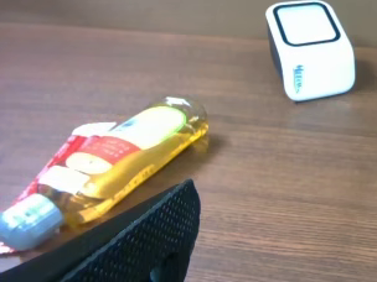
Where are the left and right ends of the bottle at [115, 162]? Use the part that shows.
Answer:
[2, 241] and [198, 102]
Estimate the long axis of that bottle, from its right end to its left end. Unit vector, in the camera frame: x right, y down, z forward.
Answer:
(-0.67, 0.57, -0.47)
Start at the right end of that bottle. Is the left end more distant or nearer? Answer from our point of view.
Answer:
nearer
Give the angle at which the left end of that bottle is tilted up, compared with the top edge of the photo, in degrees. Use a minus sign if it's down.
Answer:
-35
